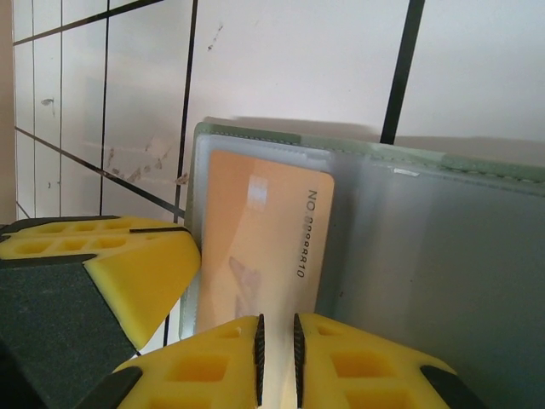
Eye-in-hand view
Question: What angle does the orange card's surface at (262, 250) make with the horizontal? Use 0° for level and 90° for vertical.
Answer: 1 degree

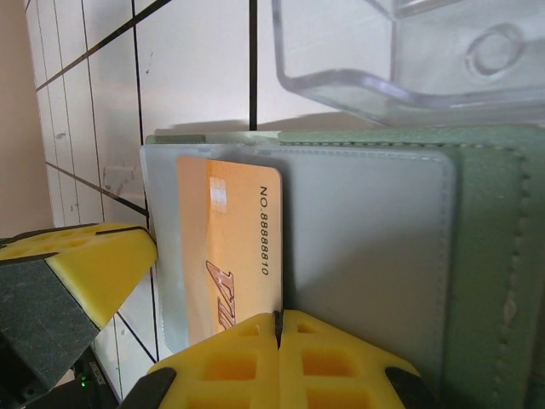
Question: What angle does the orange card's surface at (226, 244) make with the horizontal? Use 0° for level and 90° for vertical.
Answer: 1 degree

